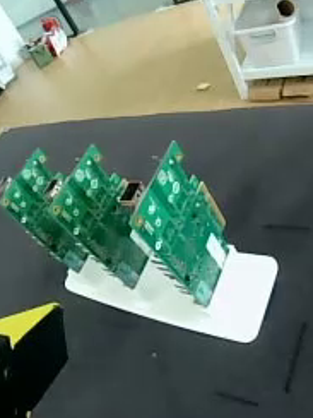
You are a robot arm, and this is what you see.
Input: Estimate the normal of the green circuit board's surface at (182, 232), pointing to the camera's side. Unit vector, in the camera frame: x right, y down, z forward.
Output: (0.79, 0.08, -0.60)
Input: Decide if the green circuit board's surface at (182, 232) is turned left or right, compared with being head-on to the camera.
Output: Right
